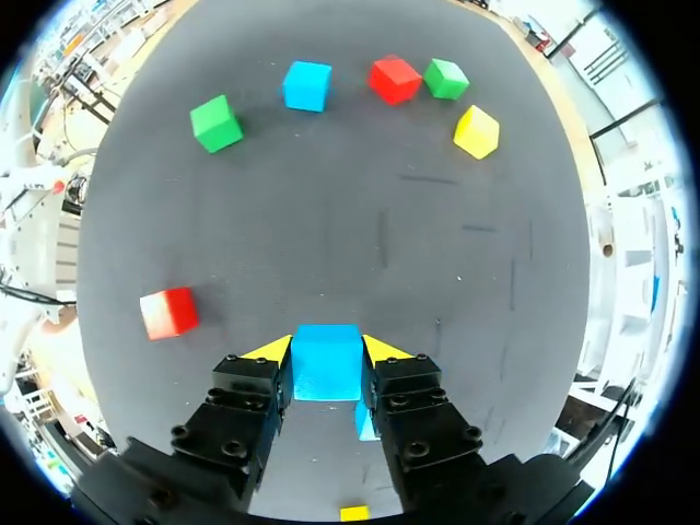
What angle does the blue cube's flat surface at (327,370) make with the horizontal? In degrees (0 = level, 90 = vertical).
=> 5°
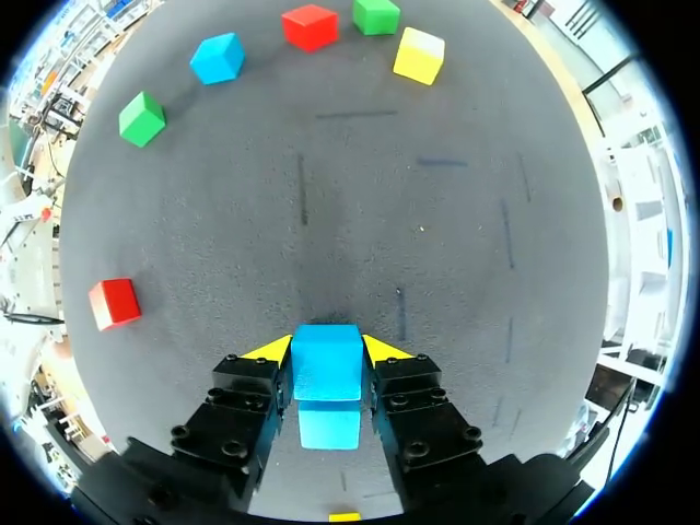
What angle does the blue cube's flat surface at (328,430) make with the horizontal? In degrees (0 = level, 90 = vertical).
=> 2°
